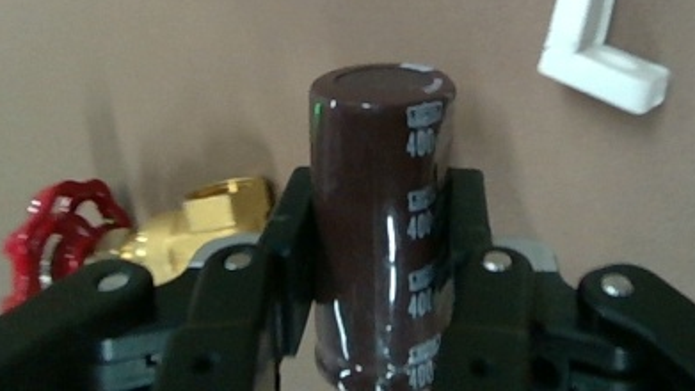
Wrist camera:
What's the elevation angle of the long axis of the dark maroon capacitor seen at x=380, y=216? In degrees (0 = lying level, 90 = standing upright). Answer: 2°
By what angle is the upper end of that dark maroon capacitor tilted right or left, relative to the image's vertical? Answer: 0°
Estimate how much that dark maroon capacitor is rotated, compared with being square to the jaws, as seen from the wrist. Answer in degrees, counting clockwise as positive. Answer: 1
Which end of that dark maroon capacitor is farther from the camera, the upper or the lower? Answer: lower
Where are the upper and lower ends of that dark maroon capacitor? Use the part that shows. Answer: x=379, y=65 and x=380, y=390
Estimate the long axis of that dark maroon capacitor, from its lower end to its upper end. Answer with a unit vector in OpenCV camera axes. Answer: [-0.02, -0.93, -0.36]
